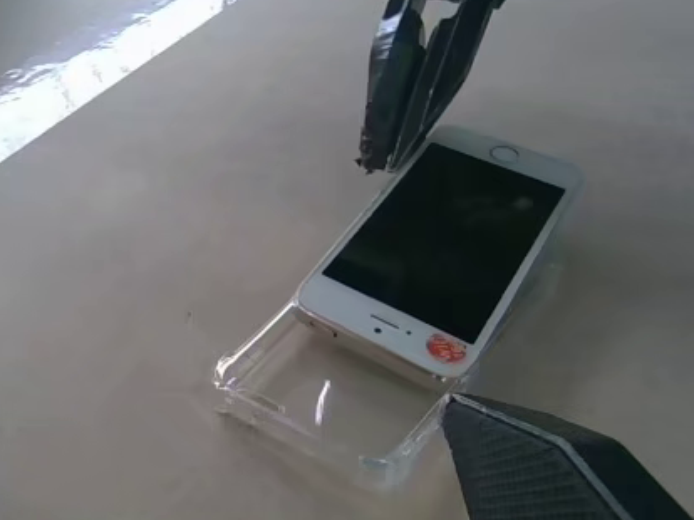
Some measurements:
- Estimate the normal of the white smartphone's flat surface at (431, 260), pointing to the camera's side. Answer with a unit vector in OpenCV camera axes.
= [0.17, -0.68, -0.71]
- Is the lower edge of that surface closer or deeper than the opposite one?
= Closer
